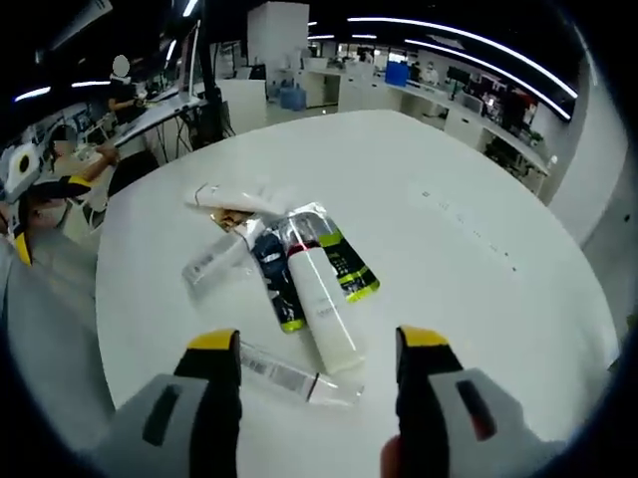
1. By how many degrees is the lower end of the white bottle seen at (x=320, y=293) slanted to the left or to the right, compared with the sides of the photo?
20 degrees to the right
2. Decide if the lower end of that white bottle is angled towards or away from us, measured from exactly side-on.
towards us
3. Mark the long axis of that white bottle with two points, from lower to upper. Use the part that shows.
(x=348, y=368) and (x=292, y=217)
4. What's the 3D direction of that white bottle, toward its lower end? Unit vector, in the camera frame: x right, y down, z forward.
[0.32, 0.75, -0.59]
